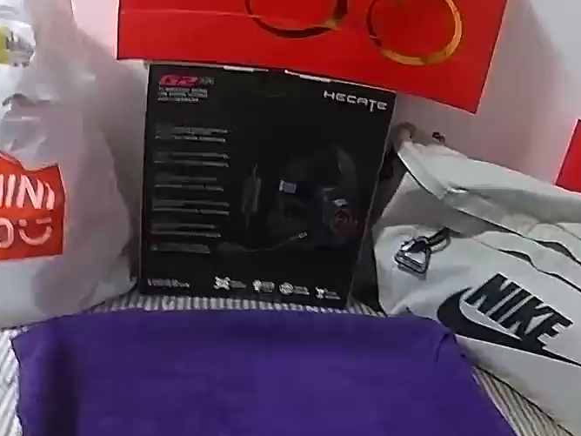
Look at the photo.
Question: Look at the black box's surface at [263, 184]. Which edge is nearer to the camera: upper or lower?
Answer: The upper edge

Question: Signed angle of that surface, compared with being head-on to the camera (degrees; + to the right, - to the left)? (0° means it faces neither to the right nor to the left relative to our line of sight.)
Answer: 5

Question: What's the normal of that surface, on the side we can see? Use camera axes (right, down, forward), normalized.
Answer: x=0.12, y=0.33, z=-0.94

